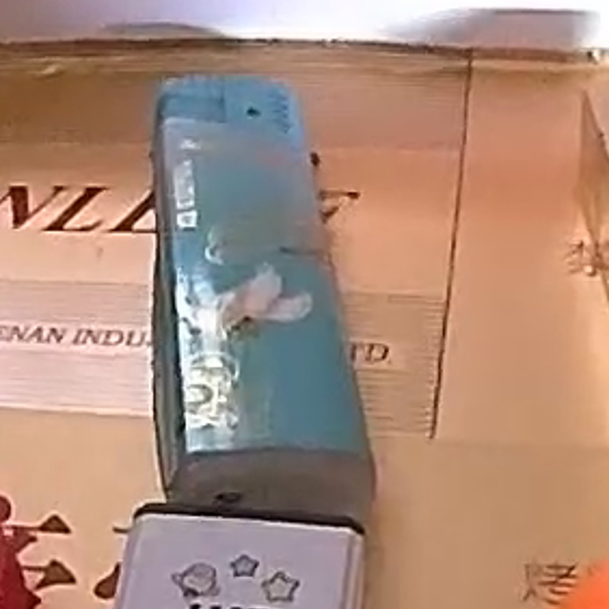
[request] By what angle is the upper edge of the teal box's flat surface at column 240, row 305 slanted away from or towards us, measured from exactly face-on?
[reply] Away from us by 50°.
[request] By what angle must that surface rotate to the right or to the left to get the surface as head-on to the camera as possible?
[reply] Turn it to the right by 5°.
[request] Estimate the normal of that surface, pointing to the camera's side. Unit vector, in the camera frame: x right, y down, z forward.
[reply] (-0.02, -0.76, -0.65)
